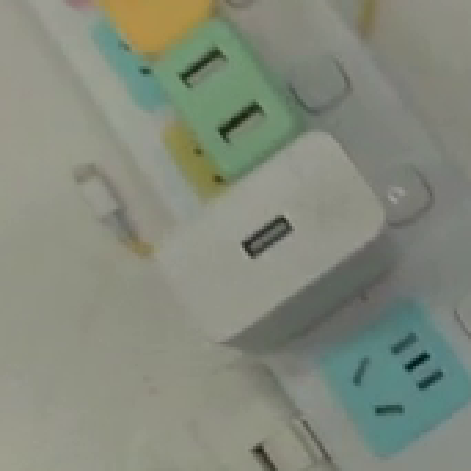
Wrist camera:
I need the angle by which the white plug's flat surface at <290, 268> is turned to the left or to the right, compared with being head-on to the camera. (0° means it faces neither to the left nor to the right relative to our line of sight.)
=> left by 8 deg
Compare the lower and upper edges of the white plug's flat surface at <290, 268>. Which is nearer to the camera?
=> lower
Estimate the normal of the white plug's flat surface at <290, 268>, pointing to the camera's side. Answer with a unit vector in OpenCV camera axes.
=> (-0.19, -0.17, -0.97)
